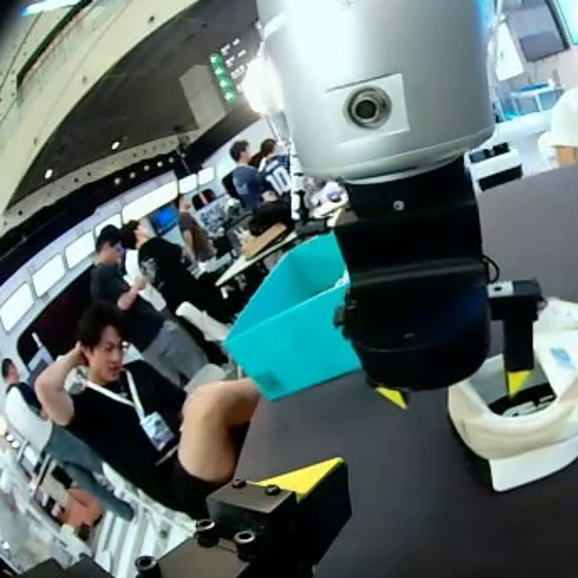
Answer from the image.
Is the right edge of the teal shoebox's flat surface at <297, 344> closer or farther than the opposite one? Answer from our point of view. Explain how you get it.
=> Normal (right, down, forward): [-0.29, 0.49, -0.82]
Result: Closer
